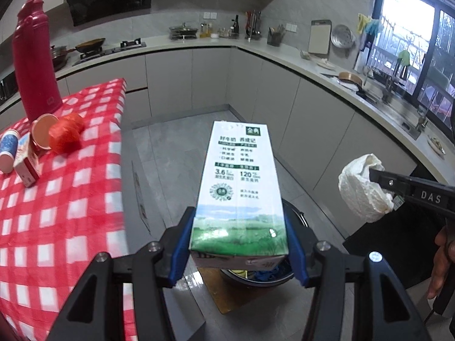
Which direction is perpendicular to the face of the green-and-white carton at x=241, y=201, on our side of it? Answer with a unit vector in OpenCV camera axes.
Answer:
(0.06, -0.71, -0.70)
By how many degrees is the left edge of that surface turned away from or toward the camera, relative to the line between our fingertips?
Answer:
5 degrees toward.
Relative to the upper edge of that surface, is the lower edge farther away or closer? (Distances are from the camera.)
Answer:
Closer.
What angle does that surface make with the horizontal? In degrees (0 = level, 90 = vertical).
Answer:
3 degrees.
